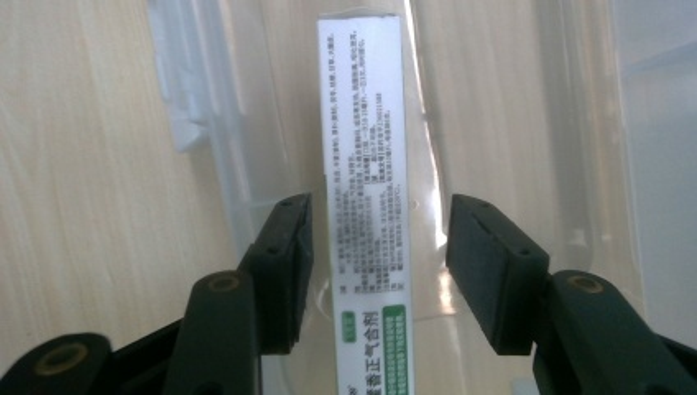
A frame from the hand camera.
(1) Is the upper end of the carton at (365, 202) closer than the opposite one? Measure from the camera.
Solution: yes
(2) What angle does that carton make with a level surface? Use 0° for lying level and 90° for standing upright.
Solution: 0°
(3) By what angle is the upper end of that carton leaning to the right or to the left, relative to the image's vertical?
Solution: 1° left
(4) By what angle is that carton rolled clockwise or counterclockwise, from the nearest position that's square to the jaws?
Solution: 2° CCW
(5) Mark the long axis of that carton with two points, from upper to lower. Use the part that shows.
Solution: (361, 13) and (370, 394)
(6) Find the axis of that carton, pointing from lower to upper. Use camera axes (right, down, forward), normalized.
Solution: [-0.03, -0.99, -0.10]
